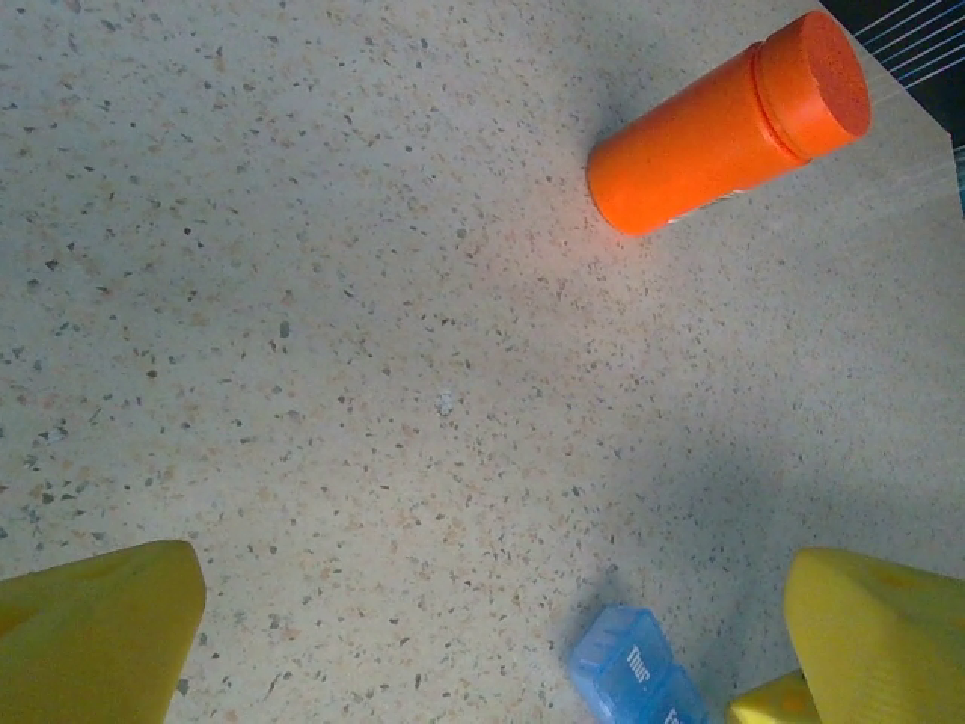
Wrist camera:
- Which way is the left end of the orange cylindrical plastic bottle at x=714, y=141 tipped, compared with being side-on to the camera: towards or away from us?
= away
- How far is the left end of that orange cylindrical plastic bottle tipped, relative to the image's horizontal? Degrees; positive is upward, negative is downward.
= -26
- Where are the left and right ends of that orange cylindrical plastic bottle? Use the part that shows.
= x=594, y=201 and x=861, y=68
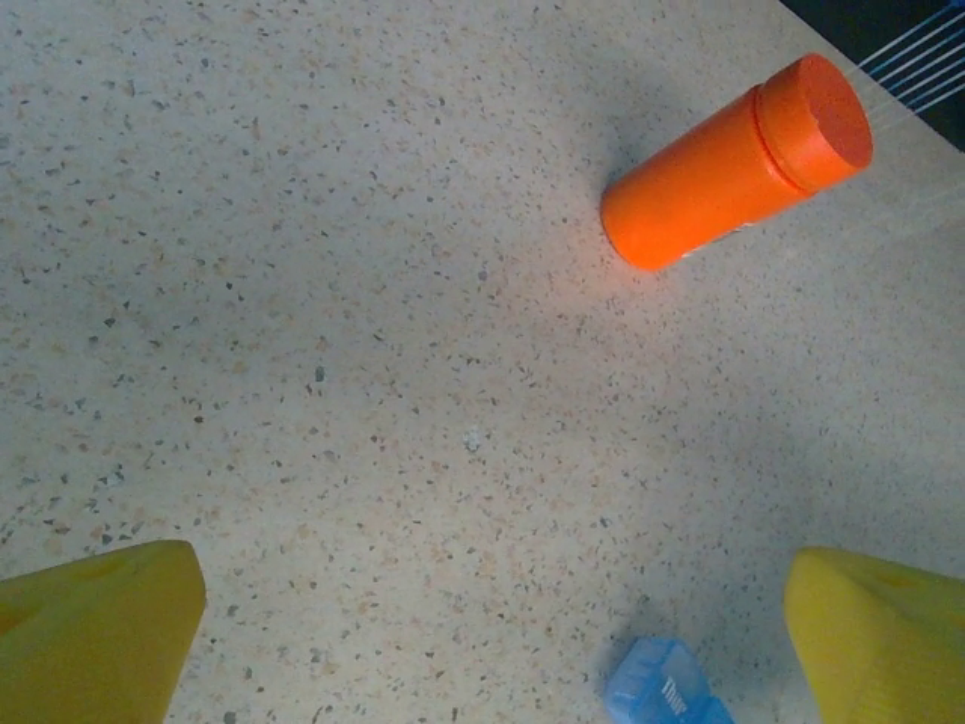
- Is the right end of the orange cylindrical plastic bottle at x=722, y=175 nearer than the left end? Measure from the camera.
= yes
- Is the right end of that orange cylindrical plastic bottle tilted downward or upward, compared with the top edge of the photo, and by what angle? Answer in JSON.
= {"direction": "up", "degrees": 31}
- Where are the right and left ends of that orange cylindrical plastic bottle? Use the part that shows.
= x=856, y=95 and x=611, y=241
